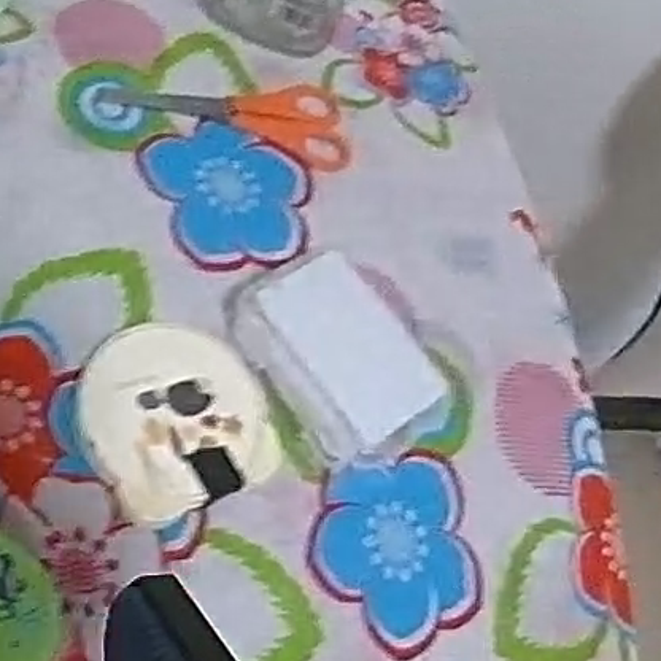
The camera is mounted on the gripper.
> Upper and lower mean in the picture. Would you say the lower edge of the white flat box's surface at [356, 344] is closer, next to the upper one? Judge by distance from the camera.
Yes.
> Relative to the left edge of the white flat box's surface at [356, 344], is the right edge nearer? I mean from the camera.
No.
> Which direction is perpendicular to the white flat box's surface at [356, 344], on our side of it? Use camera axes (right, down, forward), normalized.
(0.37, -0.56, -0.74)
